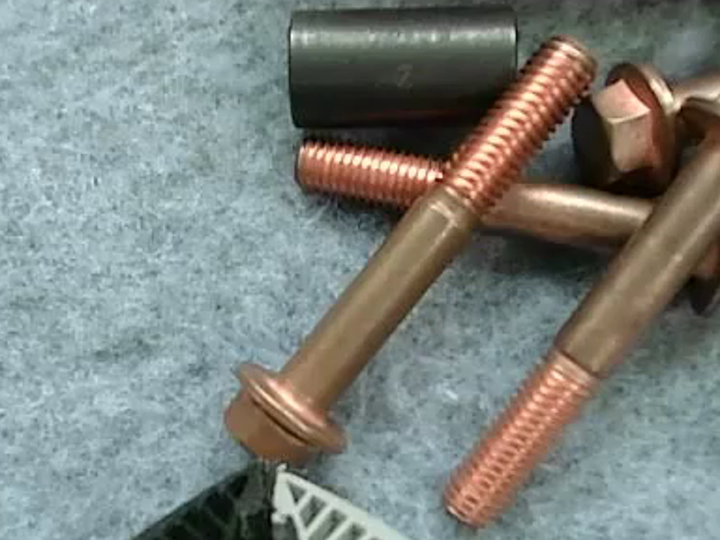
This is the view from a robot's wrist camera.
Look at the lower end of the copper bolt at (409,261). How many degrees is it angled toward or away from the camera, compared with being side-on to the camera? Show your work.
Ends: lower (256,454); upper (580,45)
Axis, upper to lower (right, down, forward): x=-0.62, y=0.79, z=-0.04
Result: Toward the camera by 5°.
